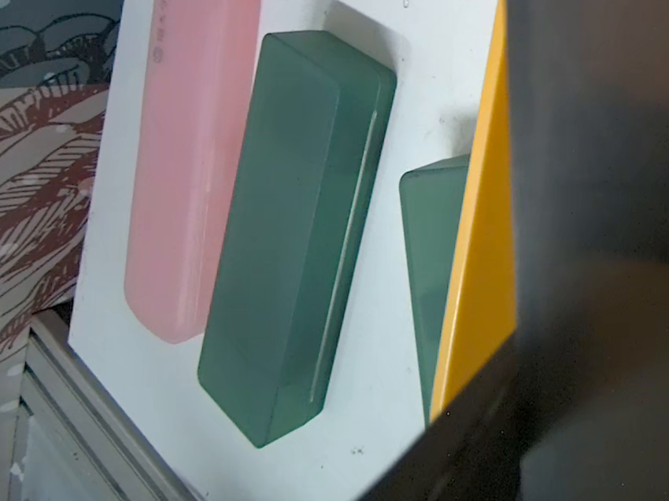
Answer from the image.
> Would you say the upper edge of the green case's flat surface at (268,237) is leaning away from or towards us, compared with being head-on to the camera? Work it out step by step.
Normal (right, down, forward): (-0.82, 0.25, -0.52)
Result: towards
